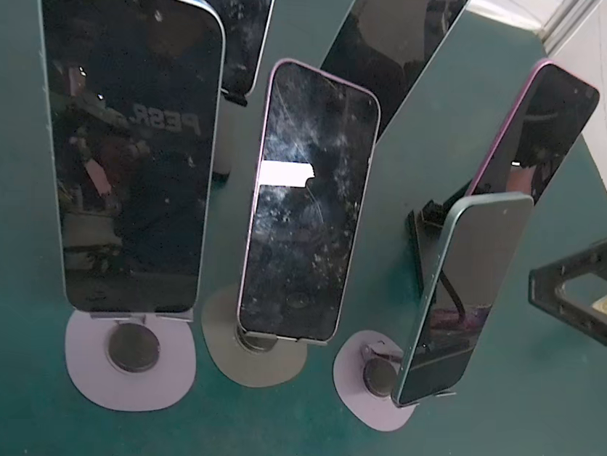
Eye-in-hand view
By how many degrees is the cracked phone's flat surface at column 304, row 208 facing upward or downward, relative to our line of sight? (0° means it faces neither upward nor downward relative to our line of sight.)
Down by 3 degrees.
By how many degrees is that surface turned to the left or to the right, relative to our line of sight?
Right by 20 degrees.
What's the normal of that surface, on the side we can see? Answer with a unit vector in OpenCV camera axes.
x=0.33, y=0.07, z=-0.94
